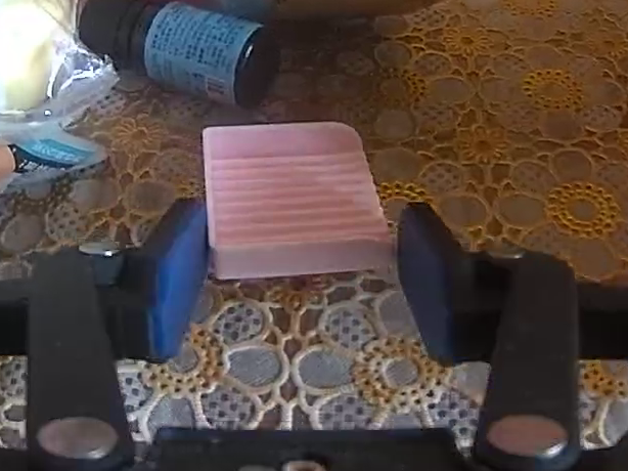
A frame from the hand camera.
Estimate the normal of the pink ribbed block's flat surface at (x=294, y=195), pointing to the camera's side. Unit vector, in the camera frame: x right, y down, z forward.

x=-0.01, y=-0.74, z=-0.67

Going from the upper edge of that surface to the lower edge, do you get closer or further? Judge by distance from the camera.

closer

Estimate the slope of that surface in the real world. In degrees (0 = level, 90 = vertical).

11 degrees

